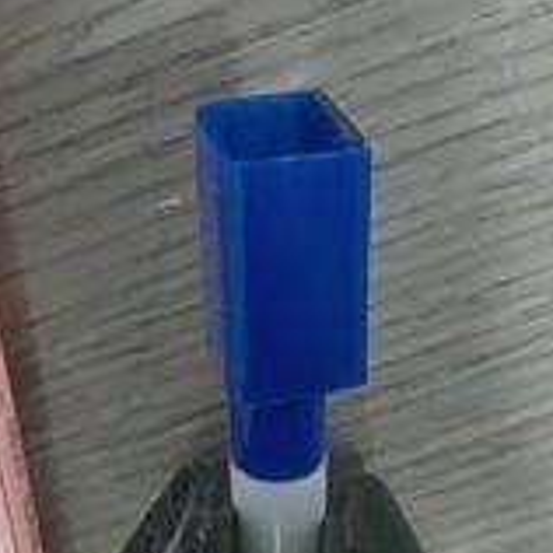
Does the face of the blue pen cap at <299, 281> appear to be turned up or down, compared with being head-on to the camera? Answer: down
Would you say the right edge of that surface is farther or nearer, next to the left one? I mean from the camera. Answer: farther
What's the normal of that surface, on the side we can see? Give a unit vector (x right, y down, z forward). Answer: [0.20, 0.40, -0.90]
